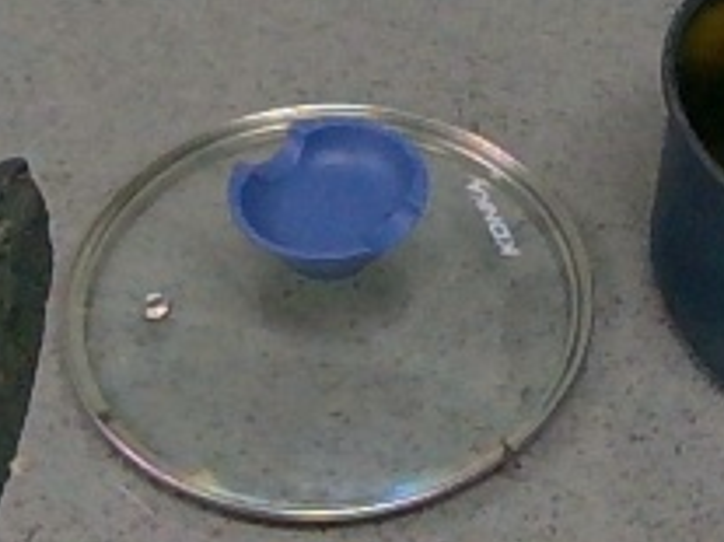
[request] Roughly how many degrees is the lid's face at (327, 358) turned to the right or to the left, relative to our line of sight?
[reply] left by 1 degree
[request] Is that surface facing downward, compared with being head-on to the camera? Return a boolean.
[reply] false
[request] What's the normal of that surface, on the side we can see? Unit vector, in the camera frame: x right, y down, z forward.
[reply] (0.00, -0.69, -0.72)
